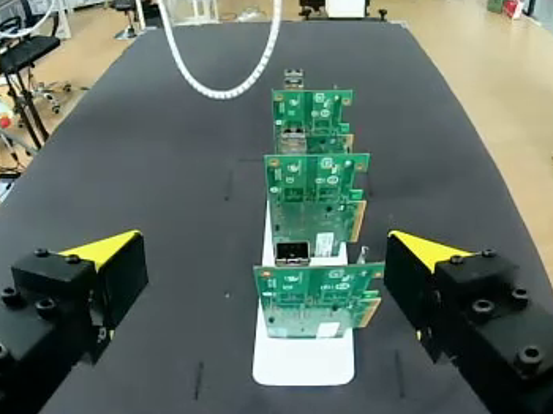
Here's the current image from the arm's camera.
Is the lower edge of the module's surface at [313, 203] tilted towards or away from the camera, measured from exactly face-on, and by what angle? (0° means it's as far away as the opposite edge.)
49° away.

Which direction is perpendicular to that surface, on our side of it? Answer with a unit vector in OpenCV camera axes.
[-0.05, 0.76, -0.65]

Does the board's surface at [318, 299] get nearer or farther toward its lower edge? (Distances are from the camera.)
Farther.

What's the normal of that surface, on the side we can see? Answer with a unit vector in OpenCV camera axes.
[-0.04, 0.77, -0.64]

